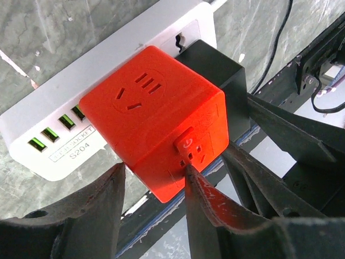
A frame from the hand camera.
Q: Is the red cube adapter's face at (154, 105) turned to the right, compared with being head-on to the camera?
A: no
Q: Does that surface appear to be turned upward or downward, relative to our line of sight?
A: upward
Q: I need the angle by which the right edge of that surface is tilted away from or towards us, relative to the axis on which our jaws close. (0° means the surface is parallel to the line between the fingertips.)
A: towards us by 15°
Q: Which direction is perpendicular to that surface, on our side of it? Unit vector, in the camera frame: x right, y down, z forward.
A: [-0.22, -0.51, -0.83]
